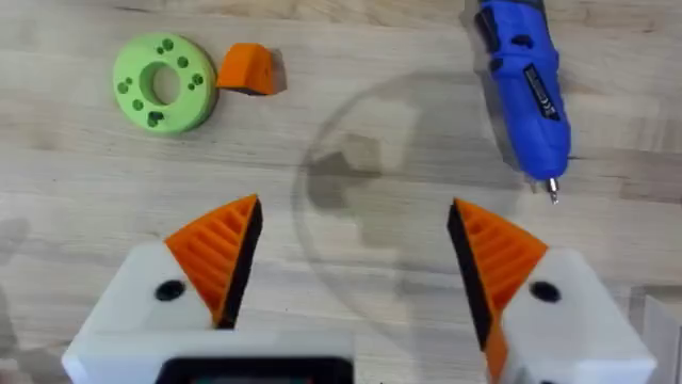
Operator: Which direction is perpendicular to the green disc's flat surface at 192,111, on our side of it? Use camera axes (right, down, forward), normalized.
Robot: x=-0.06, y=0.19, z=-0.98
